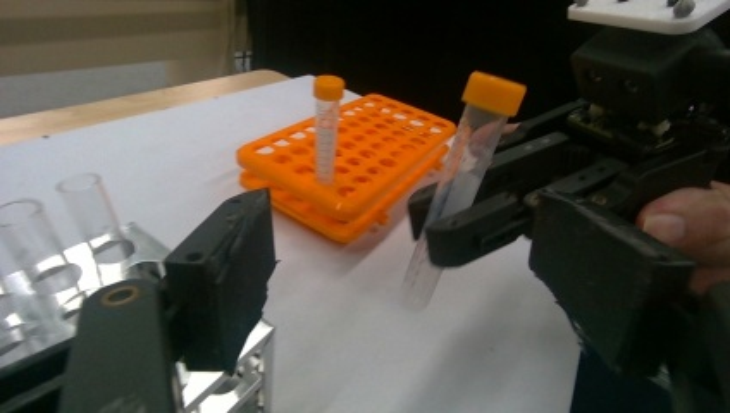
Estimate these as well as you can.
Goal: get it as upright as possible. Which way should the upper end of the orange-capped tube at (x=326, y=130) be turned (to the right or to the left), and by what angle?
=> Turn it right by 5 deg.
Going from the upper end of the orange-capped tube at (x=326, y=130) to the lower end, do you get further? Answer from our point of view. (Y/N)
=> Y
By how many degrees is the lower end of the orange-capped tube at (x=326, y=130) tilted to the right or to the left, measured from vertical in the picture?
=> Left by 2 deg.
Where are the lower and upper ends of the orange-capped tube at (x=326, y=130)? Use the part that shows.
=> (x=324, y=182) and (x=328, y=75)
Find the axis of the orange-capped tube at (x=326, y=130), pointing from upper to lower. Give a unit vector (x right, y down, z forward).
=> x=-0.10, y=0.77, z=0.64
